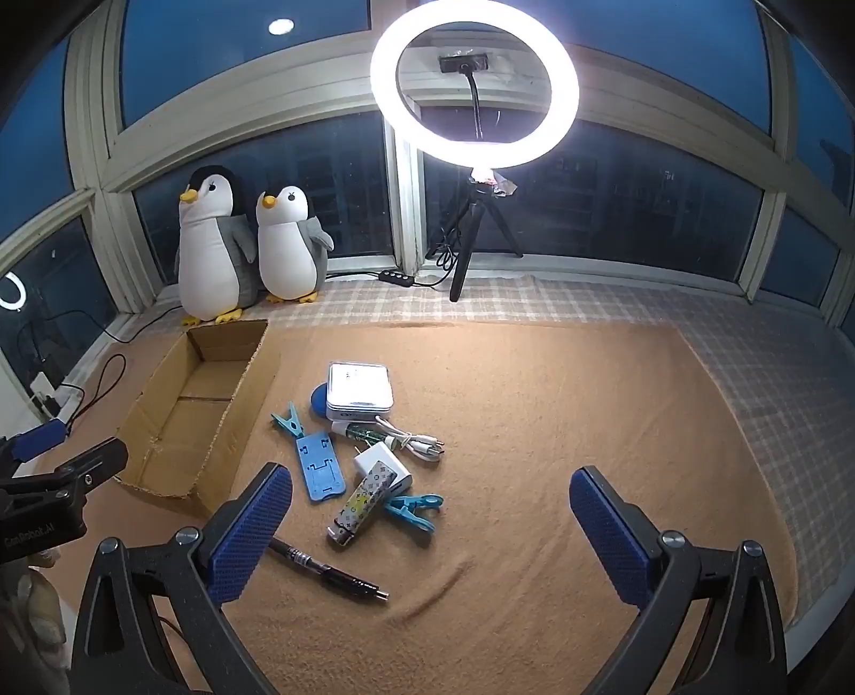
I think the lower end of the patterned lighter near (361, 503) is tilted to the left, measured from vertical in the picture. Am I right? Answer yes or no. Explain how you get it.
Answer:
Ends: lower (333, 540); upper (389, 466)
Result: yes
